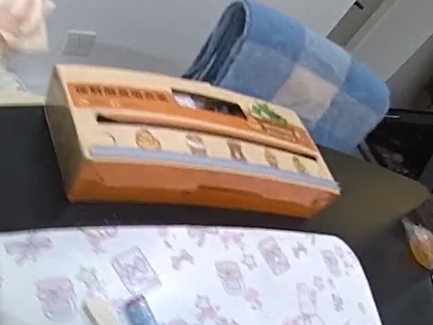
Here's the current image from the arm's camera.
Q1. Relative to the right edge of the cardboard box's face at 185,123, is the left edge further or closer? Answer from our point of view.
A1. Closer

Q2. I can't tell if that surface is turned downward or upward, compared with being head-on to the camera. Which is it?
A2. Up

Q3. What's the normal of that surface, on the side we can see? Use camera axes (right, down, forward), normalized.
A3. [0.51, -0.61, -0.60]

